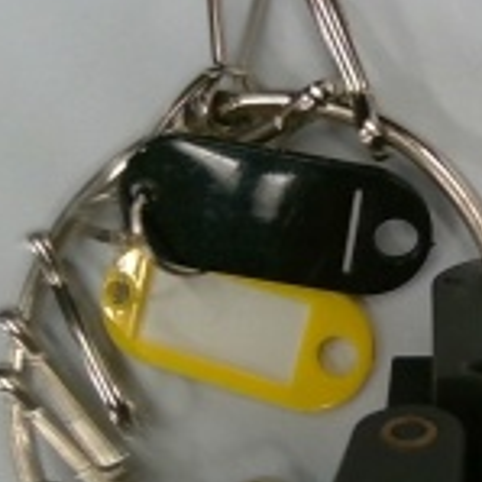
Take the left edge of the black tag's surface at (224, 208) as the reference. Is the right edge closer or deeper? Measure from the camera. closer
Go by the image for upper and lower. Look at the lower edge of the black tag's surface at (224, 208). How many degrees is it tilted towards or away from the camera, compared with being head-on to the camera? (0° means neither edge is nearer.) 4 deg away
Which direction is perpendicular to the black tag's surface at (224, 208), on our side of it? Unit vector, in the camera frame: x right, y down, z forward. x=-0.40, y=0.11, z=-0.91
